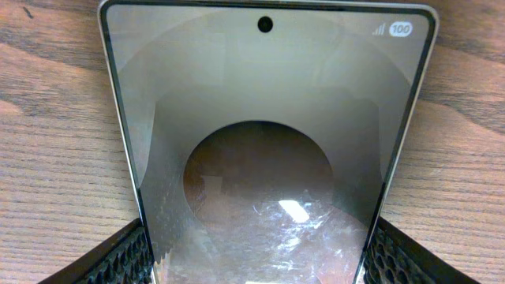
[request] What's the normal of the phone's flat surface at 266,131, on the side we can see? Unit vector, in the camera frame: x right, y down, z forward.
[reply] (-0.01, 0.44, -0.90)
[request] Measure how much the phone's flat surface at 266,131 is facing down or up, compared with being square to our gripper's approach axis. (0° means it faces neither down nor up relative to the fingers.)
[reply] 0°
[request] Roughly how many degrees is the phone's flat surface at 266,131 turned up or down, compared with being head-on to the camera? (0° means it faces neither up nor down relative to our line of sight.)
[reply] Down by 23°
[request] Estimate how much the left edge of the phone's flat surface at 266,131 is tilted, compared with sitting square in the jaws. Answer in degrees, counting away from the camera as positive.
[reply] 0
